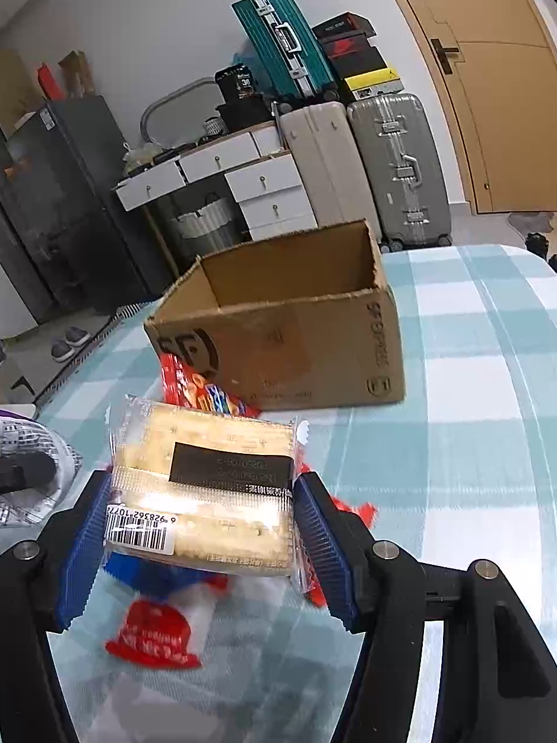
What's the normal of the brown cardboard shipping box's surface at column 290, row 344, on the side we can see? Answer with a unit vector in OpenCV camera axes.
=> x=-0.22, y=0.61, z=-0.76
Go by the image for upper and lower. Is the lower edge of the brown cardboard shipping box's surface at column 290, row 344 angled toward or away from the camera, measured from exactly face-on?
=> away from the camera
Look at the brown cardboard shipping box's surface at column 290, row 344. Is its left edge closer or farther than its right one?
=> farther
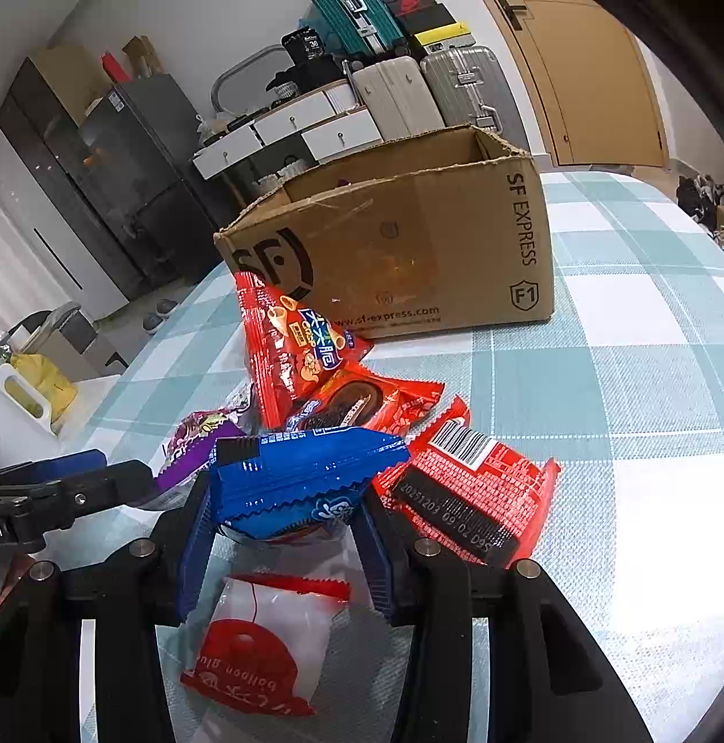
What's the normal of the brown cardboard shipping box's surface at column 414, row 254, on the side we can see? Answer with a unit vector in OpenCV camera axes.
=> x=-0.20, y=0.70, z=-0.68
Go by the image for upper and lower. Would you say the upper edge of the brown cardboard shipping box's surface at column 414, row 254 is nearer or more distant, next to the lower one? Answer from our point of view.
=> nearer
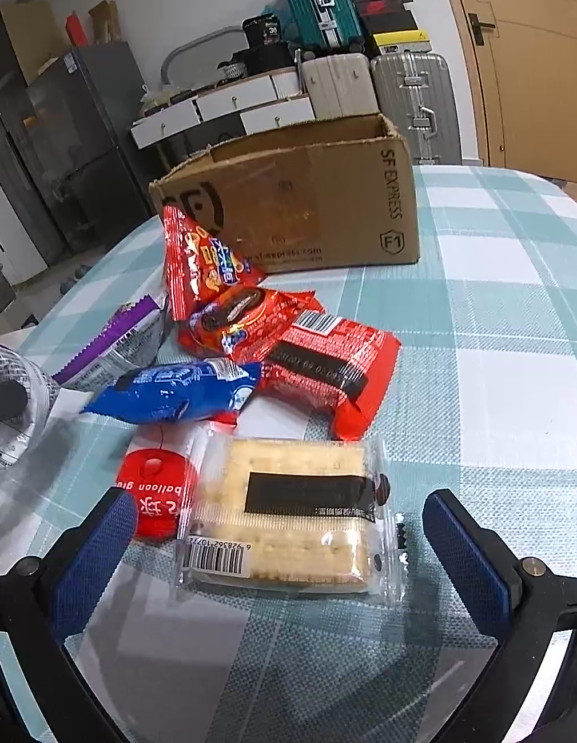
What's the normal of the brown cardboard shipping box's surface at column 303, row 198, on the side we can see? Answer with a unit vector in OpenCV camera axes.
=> x=-0.21, y=0.73, z=-0.65
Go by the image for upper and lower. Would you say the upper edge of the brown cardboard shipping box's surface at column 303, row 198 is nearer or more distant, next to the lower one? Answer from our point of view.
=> nearer
